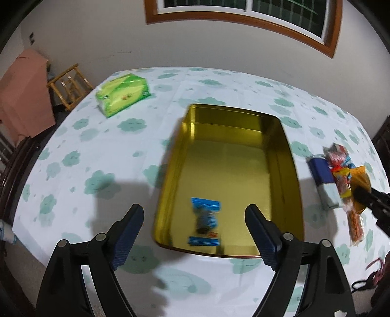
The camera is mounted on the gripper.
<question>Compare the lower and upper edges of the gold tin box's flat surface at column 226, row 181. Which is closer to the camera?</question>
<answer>lower</answer>
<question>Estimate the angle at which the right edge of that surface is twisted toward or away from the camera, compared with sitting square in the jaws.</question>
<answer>1° toward</answer>
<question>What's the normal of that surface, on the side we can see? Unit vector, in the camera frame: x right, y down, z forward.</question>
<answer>x=0.01, y=-0.58, z=-0.81</answer>
